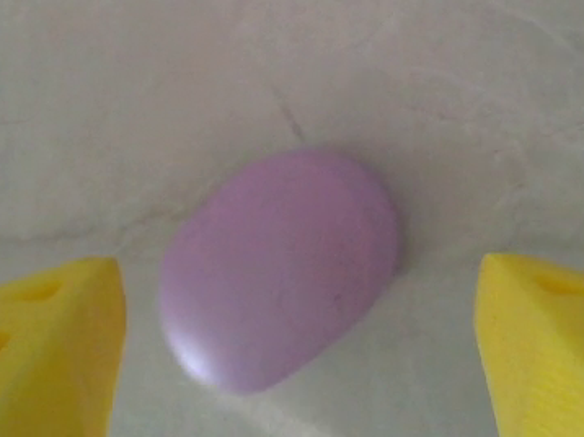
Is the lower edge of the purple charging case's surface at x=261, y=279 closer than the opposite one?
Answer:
No
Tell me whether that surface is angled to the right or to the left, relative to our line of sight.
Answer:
Left
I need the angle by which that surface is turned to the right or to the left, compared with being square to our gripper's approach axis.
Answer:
Left by 32°
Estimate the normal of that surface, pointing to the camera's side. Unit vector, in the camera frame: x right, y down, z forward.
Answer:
(-0.49, 0.23, -0.84)
